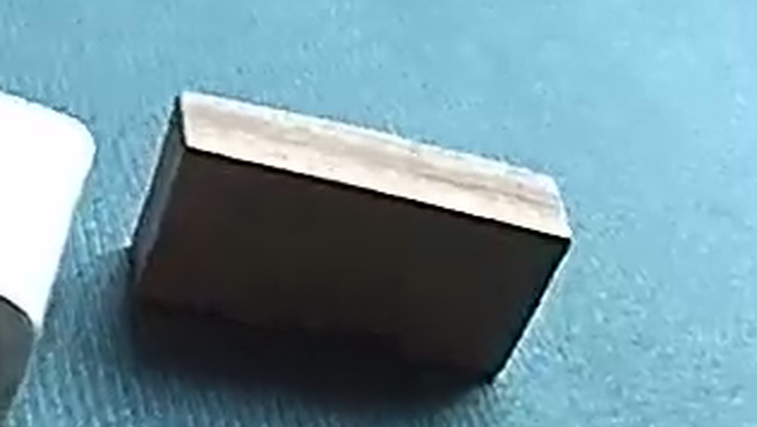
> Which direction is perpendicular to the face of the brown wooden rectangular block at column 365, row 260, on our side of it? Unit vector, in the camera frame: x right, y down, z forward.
(0.21, 0.56, -0.80)
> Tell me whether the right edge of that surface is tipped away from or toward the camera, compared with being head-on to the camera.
Away
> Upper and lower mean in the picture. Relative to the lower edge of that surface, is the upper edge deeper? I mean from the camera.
No
